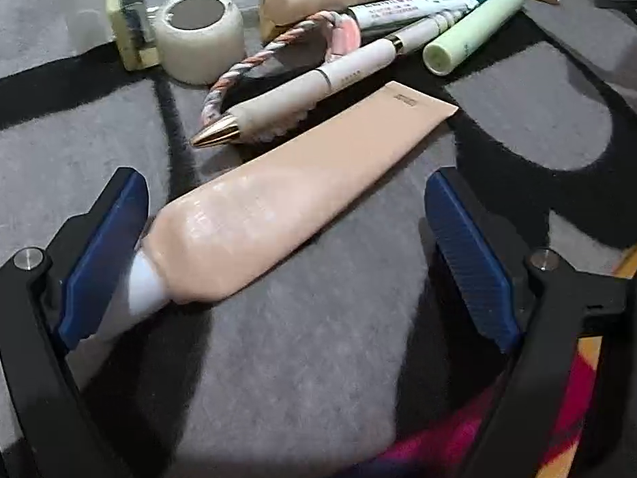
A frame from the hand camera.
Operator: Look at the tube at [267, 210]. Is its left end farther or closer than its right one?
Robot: closer
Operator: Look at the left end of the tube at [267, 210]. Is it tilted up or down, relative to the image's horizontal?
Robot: down
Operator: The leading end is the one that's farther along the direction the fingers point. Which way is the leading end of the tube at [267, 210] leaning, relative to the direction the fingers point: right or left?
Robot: right
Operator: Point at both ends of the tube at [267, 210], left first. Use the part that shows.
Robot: [89, 321] and [436, 81]
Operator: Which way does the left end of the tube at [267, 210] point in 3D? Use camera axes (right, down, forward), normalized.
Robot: [-0.73, 0.59, -0.35]
